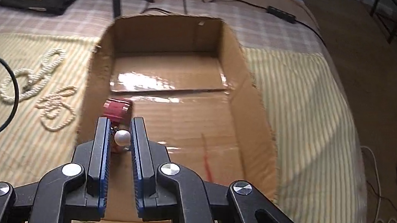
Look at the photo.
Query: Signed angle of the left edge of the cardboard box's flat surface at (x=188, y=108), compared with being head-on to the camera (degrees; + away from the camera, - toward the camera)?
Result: -8
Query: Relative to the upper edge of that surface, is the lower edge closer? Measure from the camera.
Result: Yes
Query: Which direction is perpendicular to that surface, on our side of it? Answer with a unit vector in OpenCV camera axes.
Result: [0.15, -0.54, -0.83]
